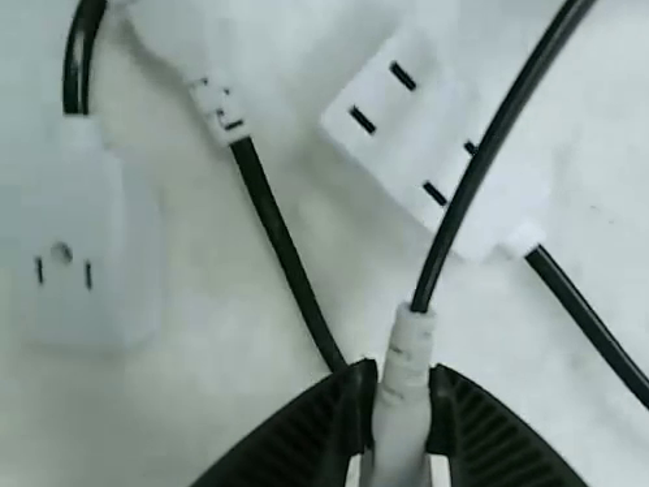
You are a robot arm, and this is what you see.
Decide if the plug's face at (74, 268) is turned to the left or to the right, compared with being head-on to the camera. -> Left.
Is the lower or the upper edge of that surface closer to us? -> Upper.
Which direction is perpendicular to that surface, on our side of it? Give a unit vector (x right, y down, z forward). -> [-0.26, 0.09, -0.96]
